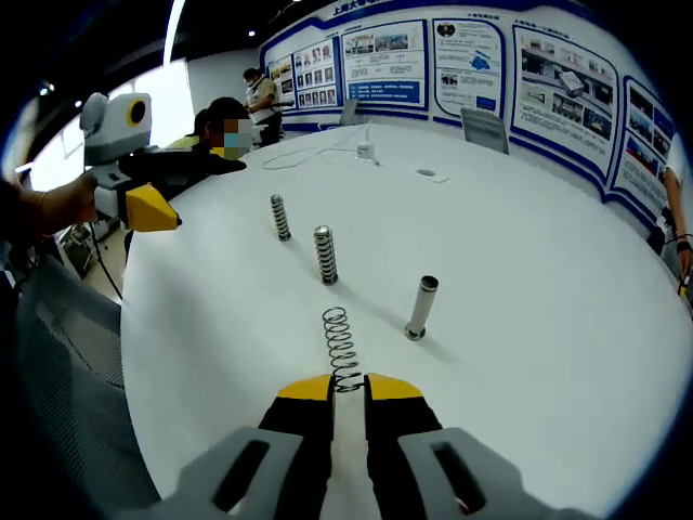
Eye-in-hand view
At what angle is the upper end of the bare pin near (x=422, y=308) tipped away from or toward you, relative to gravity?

1° away

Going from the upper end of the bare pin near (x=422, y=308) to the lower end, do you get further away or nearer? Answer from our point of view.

Further away

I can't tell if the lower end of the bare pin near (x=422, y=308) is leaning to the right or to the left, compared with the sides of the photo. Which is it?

Left

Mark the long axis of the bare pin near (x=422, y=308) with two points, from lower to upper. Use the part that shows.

(x=411, y=340) and (x=431, y=275)

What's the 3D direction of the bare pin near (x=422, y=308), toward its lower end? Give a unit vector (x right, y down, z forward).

(0.06, 0.76, 0.65)

